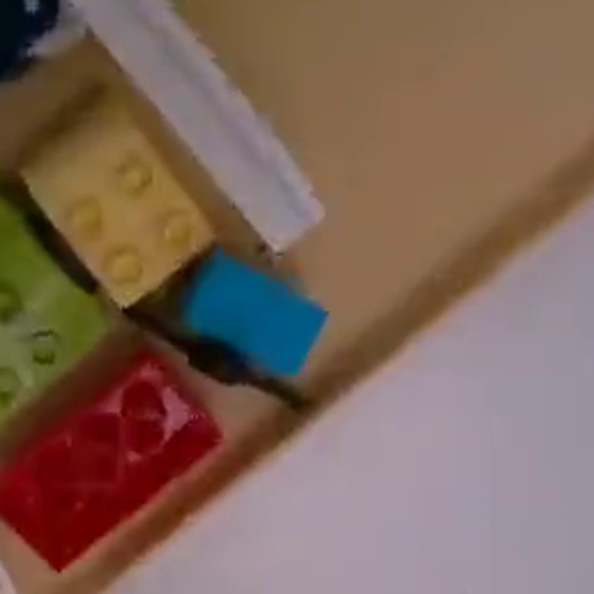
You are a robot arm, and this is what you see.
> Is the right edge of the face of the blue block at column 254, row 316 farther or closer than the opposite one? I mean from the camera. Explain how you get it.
Normal (right, down, forward): [0.20, 0.11, -0.97]
Result: Farther
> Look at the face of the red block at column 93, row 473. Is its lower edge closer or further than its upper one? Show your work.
Normal (right, down, forward): [0.22, 0.27, -0.94]
Result: Further
